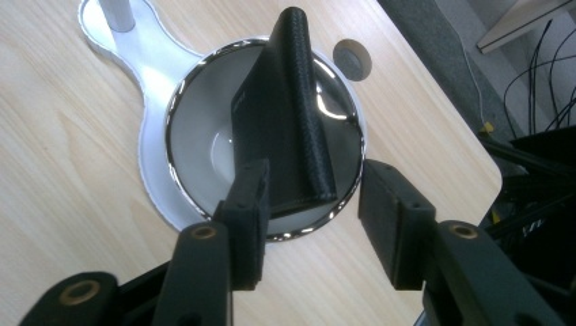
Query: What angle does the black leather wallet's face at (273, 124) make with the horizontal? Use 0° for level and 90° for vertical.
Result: 85 degrees.
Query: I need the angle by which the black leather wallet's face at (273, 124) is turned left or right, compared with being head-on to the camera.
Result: 67 degrees left.
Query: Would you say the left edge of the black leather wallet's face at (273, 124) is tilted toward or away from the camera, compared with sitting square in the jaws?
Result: Away.
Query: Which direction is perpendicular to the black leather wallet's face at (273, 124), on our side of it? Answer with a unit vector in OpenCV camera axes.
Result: [-0.90, 0.01, -0.43]
